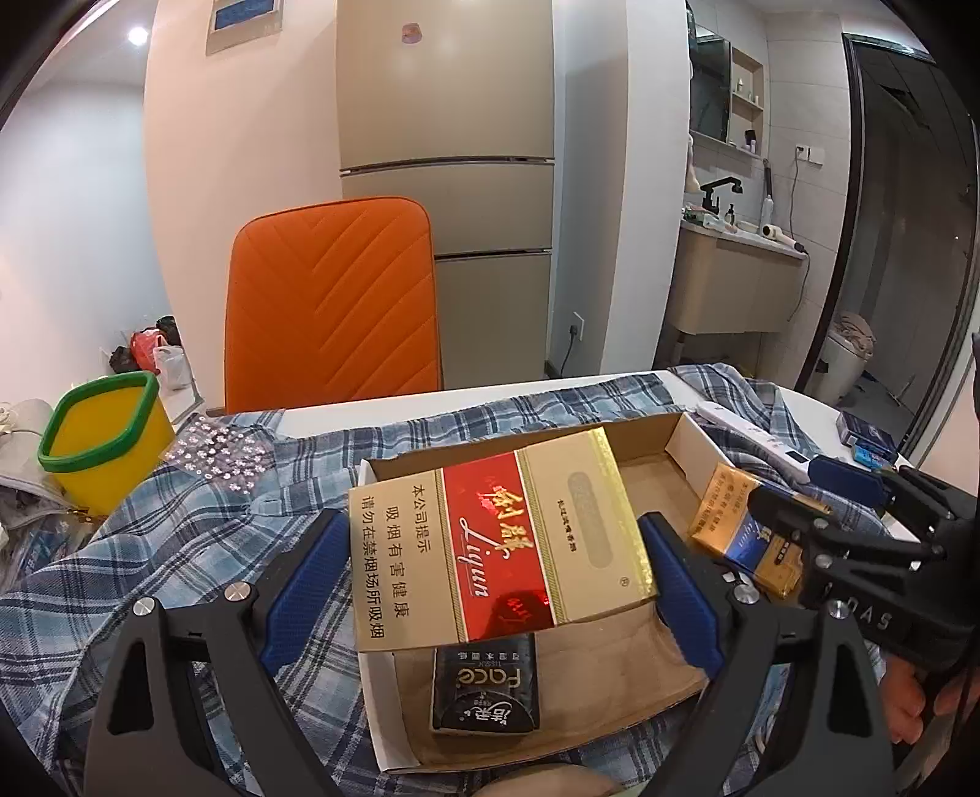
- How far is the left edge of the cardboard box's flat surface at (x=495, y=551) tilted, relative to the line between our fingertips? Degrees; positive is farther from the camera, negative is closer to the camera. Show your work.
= Normal (right, down, forward): [-0.21, -0.58, -0.79]
Line between the fingertips: [1.00, 0.01, 0.02]
Result: 13
